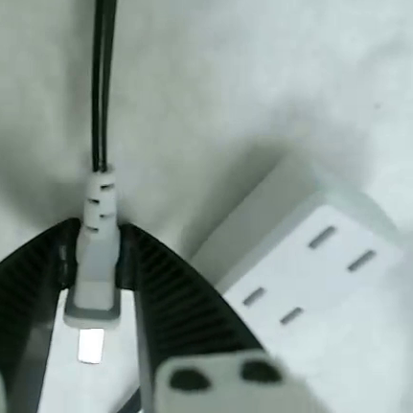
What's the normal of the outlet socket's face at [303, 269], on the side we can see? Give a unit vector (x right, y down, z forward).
[0.19, 0.54, -0.82]
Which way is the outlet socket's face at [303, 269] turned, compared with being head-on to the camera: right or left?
right
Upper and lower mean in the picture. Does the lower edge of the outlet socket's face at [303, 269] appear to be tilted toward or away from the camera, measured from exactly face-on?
away from the camera
